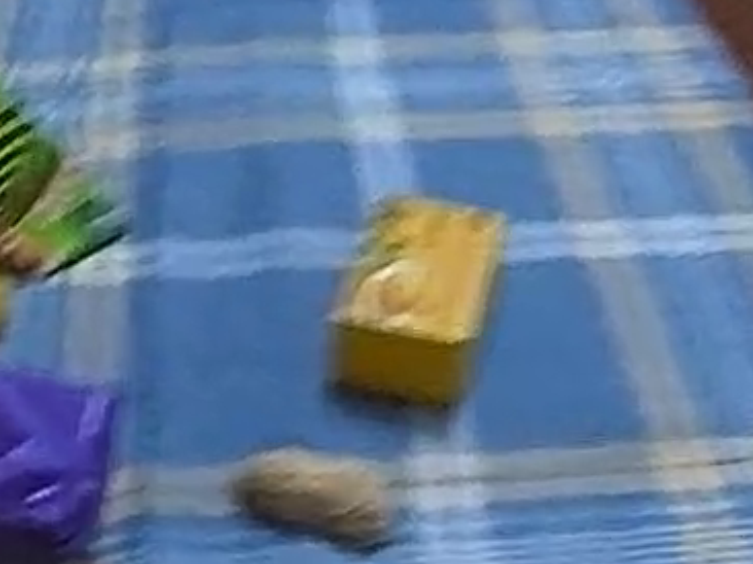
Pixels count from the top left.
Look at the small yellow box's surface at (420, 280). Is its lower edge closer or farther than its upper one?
Closer

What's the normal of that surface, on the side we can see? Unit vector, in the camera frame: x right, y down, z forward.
[0.04, -0.75, -0.66]

